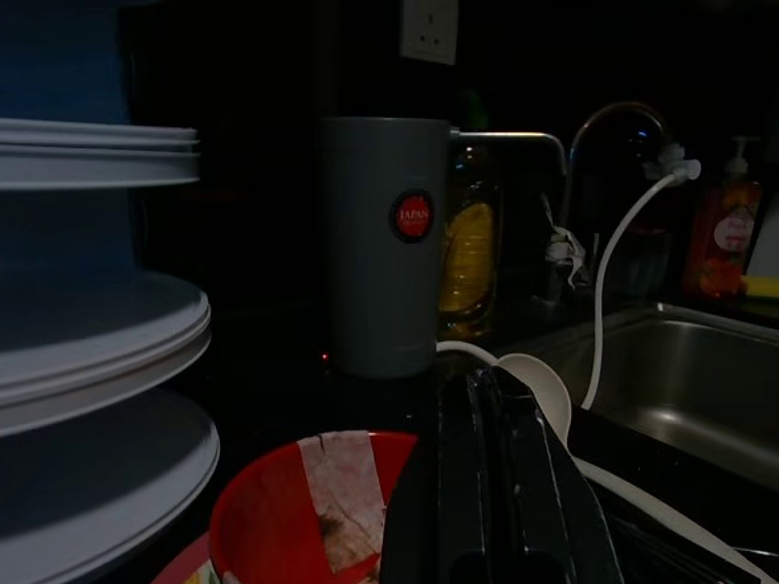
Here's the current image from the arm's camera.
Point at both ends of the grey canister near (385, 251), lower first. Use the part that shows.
(392, 378) and (378, 118)
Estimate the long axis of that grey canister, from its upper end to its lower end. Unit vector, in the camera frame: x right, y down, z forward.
x=0.05, y=0.95, z=0.32
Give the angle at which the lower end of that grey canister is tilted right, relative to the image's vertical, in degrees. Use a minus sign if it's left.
3
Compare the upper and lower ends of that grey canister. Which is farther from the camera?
Lower
